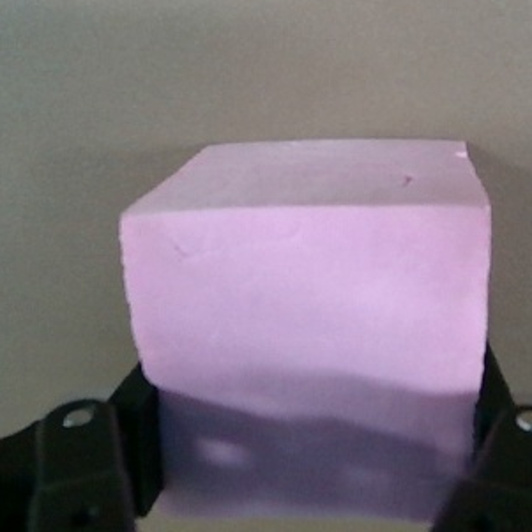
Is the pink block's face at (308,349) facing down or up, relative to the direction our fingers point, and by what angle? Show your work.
Normal (right, down, forward): (-0.18, 0.39, -0.90)
Fingers: (0.15, -0.30, 0.94)
Result: Down by 6 degrees
